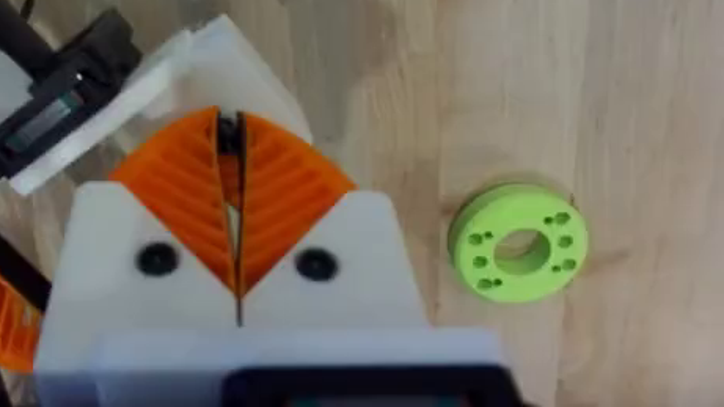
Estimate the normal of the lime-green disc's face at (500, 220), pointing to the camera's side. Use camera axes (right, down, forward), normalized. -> x=0.17, y=0.46, z=-0.87
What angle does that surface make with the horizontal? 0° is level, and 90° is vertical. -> 2 degrees
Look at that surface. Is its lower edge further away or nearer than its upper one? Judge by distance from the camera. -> Further away
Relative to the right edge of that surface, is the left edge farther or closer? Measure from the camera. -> Closer
